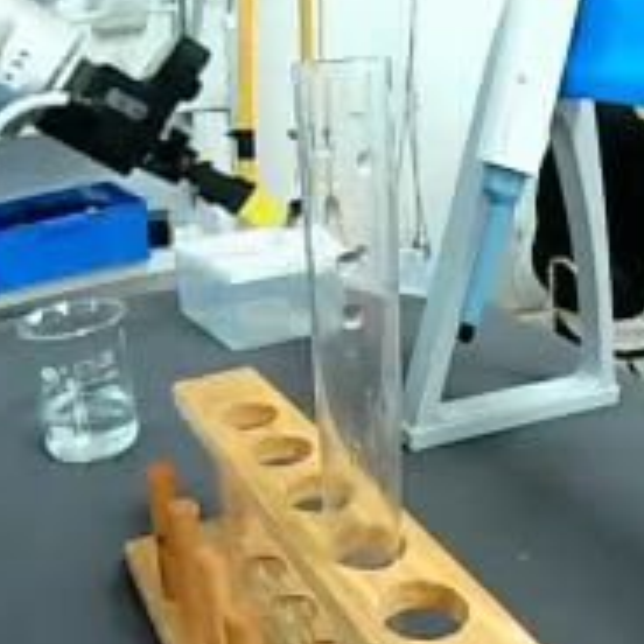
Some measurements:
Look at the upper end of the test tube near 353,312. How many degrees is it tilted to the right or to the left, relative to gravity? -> 3 degrees left
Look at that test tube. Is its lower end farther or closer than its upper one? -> farther
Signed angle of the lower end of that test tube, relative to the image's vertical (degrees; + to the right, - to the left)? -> 4
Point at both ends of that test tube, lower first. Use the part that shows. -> 370,568 and 333,59
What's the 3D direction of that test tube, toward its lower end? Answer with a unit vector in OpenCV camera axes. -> [0.09, 0.93, 0.35]
